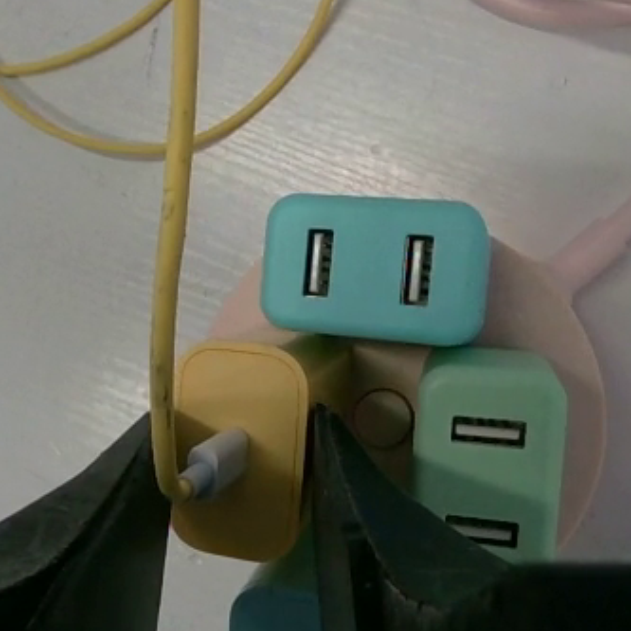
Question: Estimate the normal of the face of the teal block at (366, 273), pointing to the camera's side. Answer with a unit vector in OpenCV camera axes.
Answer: x=-0.22, y=0.03, z=-0.98

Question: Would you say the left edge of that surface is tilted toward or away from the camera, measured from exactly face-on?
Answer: away

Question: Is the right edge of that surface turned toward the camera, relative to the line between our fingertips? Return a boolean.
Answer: true

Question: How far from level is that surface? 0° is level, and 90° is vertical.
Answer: 1°

